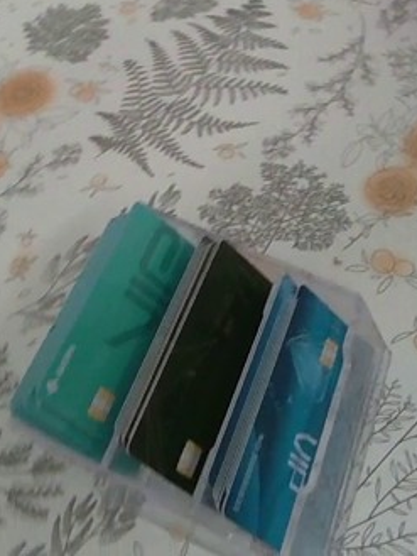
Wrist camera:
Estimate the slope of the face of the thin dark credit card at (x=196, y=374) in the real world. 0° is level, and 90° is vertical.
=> 46 degrees.
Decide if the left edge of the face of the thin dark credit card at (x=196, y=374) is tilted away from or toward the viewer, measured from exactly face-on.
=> Toward.
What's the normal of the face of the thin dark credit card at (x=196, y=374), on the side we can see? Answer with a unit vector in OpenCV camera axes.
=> (0.62, -0.10, -0.78)
